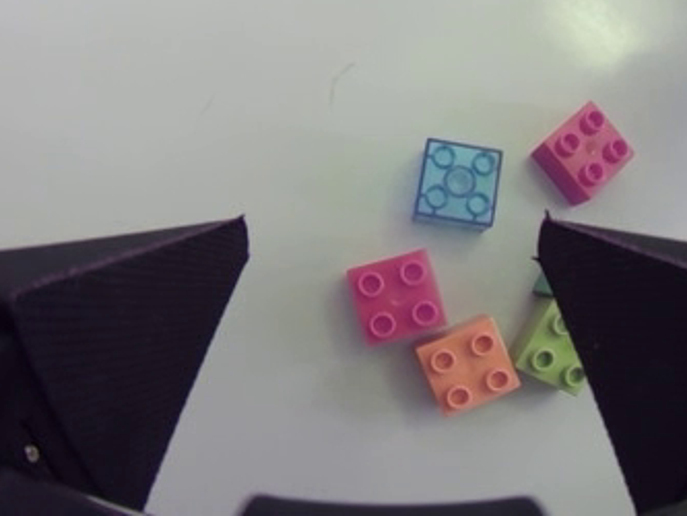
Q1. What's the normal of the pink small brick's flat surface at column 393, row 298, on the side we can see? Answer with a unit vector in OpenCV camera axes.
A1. (-0.12, -0.05, -0.99)

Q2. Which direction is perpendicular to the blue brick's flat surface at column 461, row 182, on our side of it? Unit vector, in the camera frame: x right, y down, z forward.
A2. (-0.09, -0.06, -0.99)

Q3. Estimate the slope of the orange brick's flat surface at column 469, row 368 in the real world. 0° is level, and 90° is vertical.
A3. 2 degrees

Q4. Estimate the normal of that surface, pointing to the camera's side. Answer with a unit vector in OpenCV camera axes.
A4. (-0.08, -0.01, -1.00)

